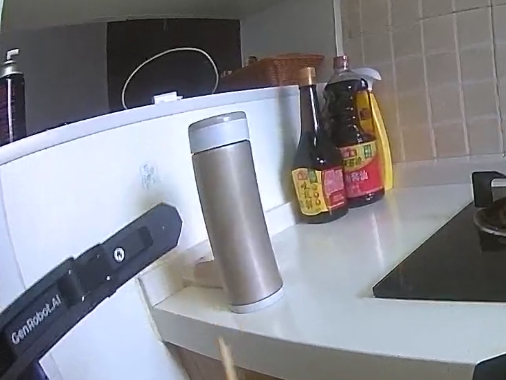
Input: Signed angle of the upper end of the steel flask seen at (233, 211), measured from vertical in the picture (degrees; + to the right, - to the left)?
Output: -12
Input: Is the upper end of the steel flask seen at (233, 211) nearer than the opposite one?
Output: yes
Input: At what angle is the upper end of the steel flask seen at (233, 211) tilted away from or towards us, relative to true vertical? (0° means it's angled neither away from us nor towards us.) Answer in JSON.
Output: {"direction": "towards", "degrees": 1}
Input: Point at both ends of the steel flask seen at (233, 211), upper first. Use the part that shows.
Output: (218, 114) and (258, 306)
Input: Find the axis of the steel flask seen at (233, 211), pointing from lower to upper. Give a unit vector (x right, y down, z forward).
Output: [-0.21, -0.97, -0.13]
